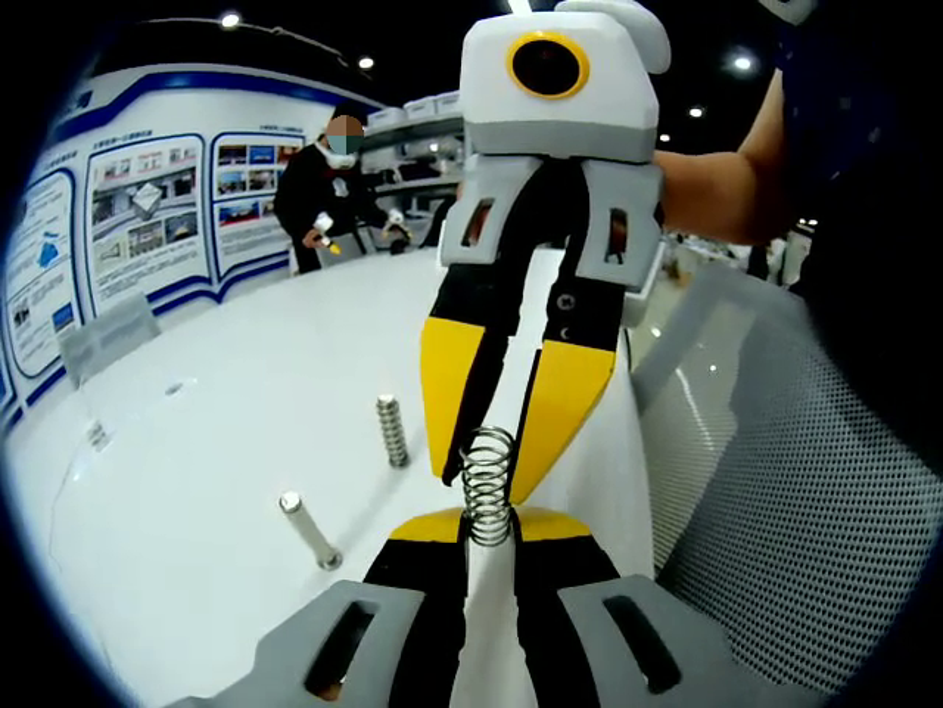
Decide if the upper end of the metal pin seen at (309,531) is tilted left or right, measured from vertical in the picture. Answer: left
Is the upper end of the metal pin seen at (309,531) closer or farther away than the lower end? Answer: closer
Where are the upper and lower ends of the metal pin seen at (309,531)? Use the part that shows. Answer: (283,493) and (337,568)
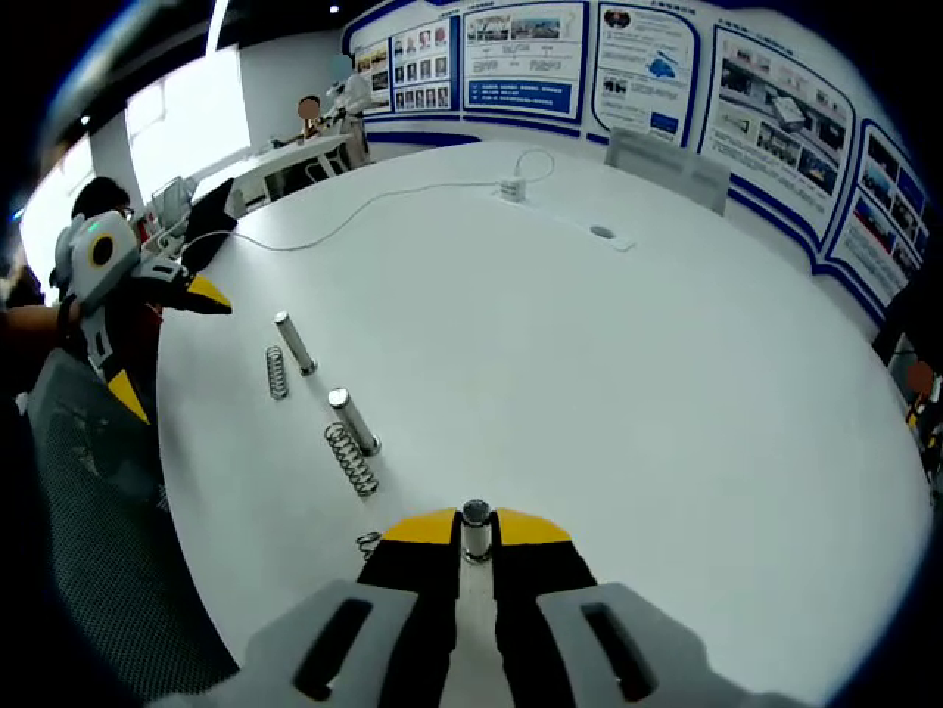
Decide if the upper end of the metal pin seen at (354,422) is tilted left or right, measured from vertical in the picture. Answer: left
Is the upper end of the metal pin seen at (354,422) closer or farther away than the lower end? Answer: closer
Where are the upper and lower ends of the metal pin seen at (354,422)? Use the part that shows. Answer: (333,389) and (375,454)
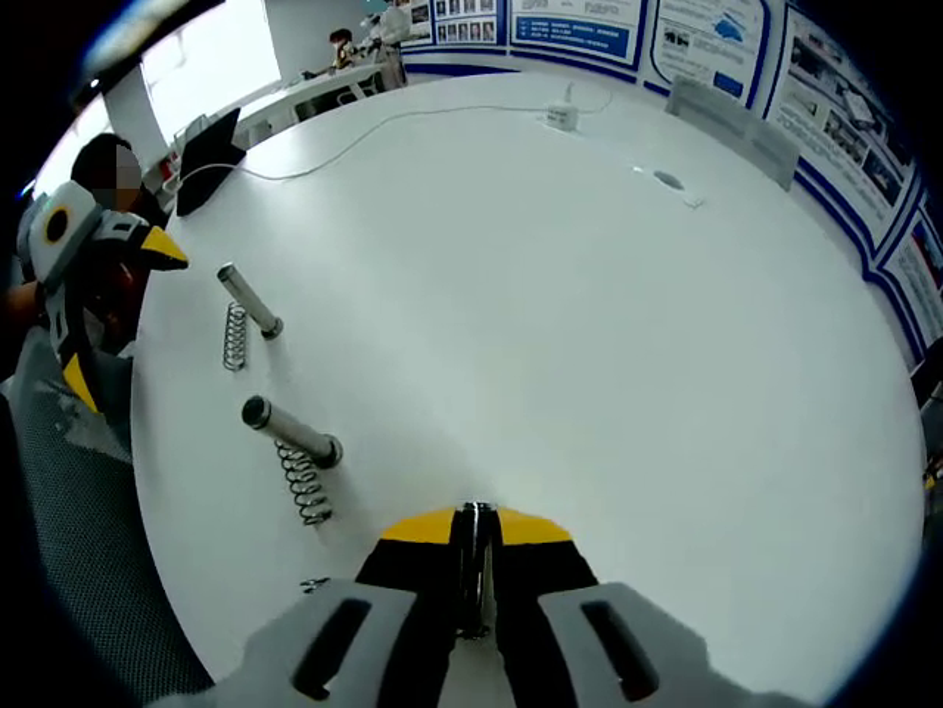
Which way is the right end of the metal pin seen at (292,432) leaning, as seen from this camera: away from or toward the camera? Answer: away
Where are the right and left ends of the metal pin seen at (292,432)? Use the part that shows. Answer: (341,458) and (244,404)
